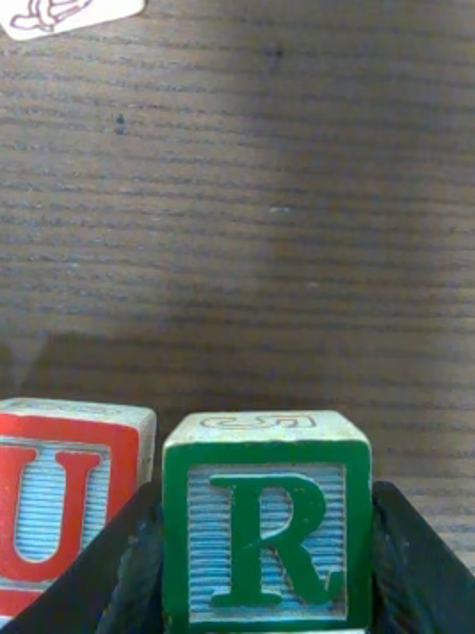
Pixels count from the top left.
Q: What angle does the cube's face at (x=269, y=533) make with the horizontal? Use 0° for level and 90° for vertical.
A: 4°.
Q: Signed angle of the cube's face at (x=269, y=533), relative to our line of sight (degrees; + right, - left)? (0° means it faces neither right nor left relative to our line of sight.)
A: 3
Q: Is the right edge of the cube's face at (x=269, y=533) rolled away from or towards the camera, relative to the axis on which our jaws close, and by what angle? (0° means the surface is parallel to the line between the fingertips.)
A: Away by 2°.
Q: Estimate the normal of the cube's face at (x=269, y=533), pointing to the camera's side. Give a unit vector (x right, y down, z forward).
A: (0.00, -0.09, -1.00)
